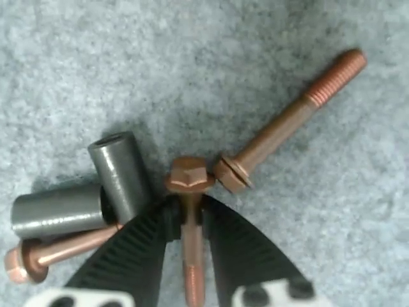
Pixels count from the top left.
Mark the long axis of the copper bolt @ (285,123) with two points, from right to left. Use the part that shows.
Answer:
(362,52) and (221,183)
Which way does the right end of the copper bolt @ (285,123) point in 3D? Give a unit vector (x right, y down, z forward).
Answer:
(0.73, -0.69, -0.03)
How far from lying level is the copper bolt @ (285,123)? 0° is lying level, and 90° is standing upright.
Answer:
6°
